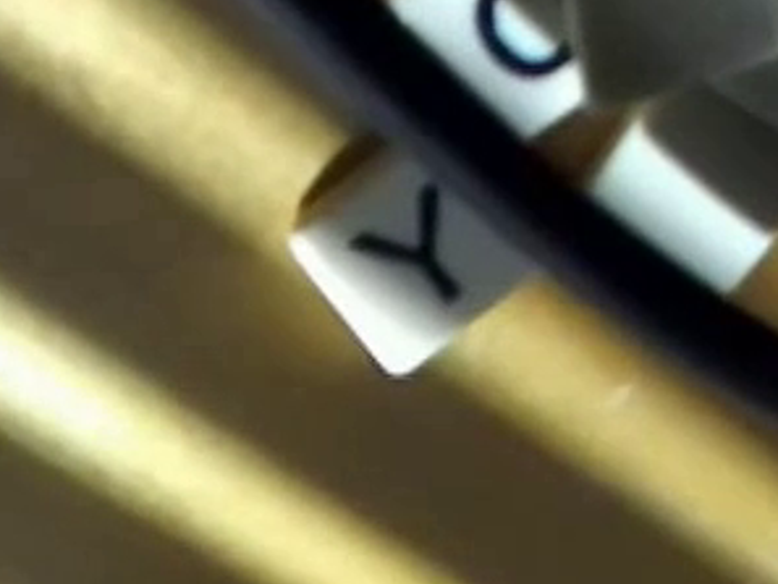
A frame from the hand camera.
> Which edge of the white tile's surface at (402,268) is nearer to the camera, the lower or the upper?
The upper edge
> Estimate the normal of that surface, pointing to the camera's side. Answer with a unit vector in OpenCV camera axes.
[0.08, 0.47, -0.88]
